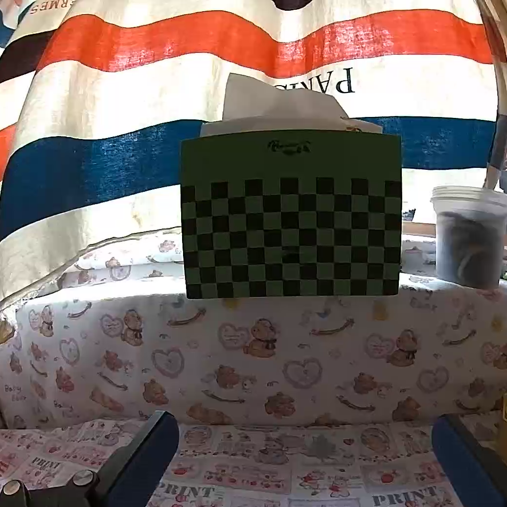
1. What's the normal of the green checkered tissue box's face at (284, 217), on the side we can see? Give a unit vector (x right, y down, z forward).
(-0.13, 0.12, -0.98)
